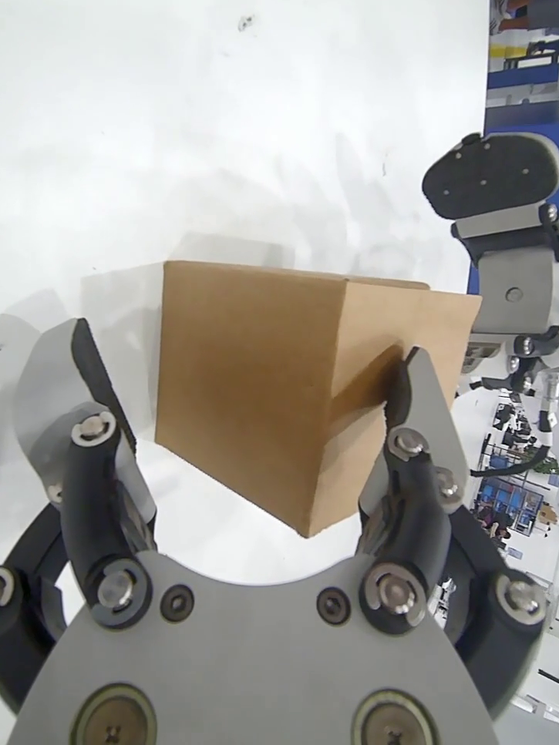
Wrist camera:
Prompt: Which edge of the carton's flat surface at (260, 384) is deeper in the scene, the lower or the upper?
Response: Lower.

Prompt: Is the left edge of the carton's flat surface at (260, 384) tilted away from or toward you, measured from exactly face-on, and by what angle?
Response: Away by 39°.

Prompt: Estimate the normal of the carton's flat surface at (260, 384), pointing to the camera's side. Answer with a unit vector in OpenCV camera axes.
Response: [-0.58, 0.16, -0.80]

